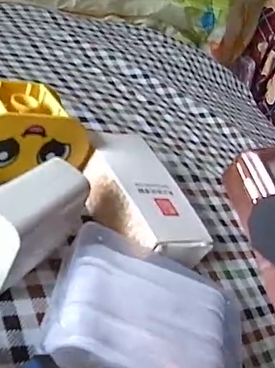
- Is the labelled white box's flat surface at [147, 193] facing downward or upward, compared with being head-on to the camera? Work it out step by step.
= Normal (right, down, forward): x=0.46, y=-0.73, z=-0.51
Result: Upward
